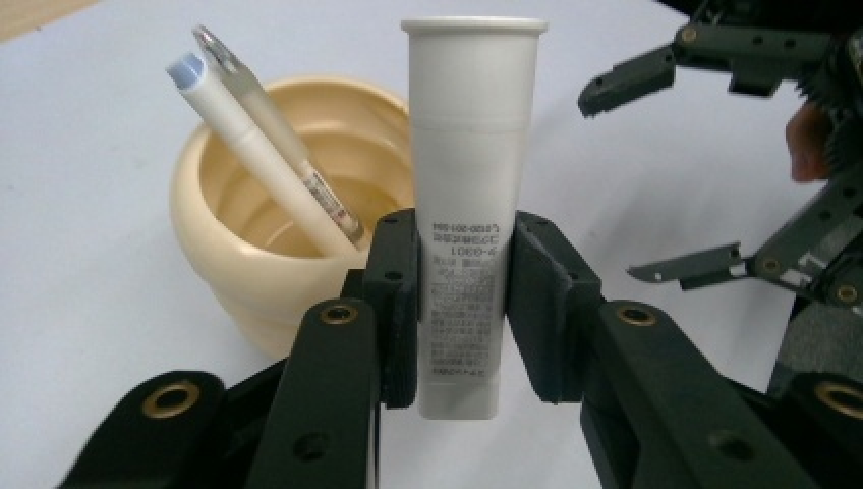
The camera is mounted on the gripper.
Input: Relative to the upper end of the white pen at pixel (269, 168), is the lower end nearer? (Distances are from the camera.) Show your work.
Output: Ends: lower (345, 259); upper (178, 60)
Axis, upper to lower (right, down, forward): [0.45, 0.69, 0.57]
Result: No.
